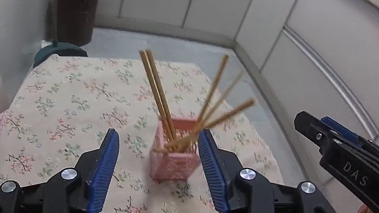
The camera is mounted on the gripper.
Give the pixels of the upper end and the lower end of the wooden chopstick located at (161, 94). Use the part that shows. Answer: (147, 49) and (175, 139)
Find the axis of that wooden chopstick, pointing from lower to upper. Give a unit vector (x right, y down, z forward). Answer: (-0.23, -0.88, -0.41)
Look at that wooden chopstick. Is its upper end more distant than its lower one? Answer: no
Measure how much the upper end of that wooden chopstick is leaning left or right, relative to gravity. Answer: 35° left
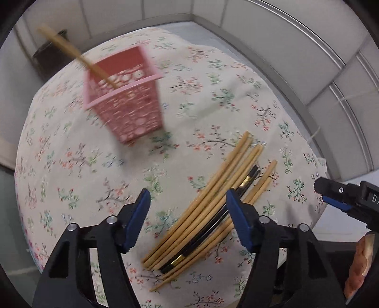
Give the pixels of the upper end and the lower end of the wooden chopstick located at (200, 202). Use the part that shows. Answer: (250, 133) and (143, 265)
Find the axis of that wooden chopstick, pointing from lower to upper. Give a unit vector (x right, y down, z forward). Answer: (0.63, -0.72, 0.29)
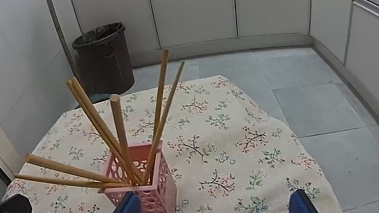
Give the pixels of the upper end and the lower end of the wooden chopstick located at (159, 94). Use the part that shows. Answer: (166, 49) and (154, 140)
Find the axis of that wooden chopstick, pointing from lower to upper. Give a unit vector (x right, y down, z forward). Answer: (0.13, -0.99, -0.09)
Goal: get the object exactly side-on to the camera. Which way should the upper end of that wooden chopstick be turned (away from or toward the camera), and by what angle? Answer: turn it 3° away from the camera
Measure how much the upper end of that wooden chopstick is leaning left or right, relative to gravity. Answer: 26° right
